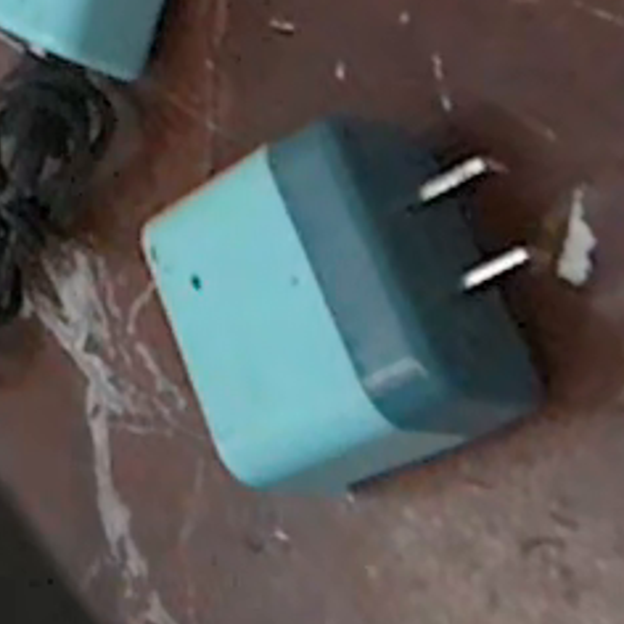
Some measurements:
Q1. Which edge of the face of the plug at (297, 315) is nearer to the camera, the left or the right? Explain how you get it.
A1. Normal (right, down, forward): (-0.61, 0.01, -0.80)
Result: Right.

